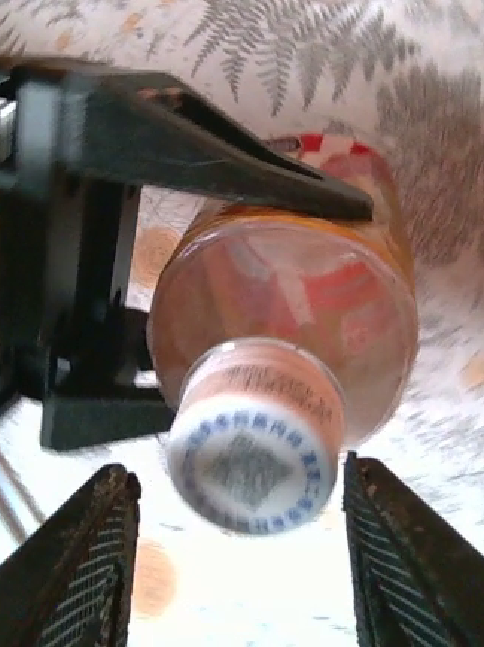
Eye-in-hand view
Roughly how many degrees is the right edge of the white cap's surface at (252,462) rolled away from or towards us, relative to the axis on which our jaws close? 10 deg towards
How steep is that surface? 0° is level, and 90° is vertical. 36 deg
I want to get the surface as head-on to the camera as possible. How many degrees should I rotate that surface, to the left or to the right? turn it 10 deg right
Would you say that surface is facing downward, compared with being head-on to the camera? yep
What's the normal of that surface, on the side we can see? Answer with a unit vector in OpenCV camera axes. (-0.16, 0.36, -0.92)
